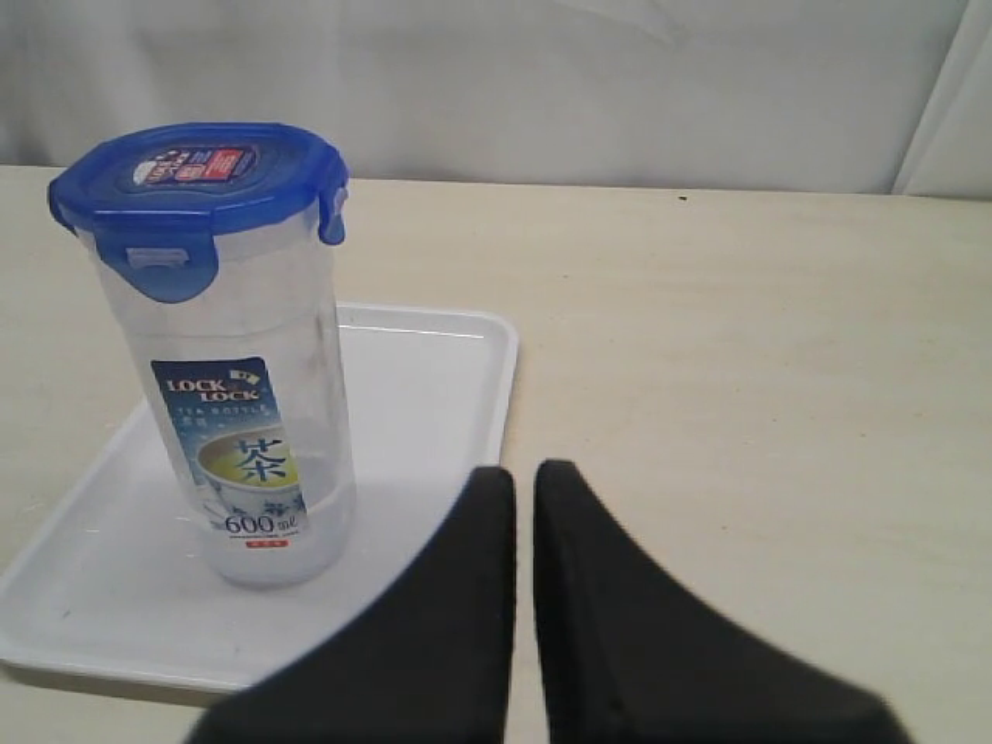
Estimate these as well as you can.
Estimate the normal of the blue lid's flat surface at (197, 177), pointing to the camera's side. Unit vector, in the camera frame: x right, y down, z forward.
[-0.01, -0.80, -0.60]
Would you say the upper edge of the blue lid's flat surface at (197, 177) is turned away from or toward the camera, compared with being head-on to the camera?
away from the camera
